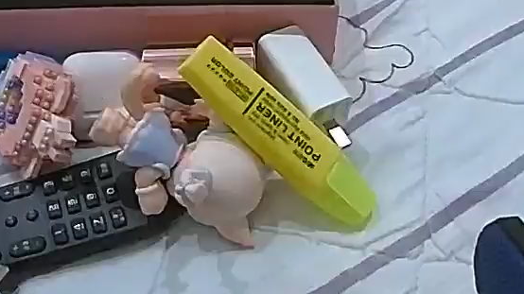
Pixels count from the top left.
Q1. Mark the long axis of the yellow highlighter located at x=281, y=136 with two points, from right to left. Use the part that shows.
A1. x=369, y=219 and x=193, y=52

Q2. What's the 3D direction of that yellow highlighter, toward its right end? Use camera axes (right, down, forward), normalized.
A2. [0.71, 0.67, 0.19]

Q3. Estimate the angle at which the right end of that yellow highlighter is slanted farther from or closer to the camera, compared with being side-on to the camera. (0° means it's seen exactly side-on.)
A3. farther from the camera by 12 deg

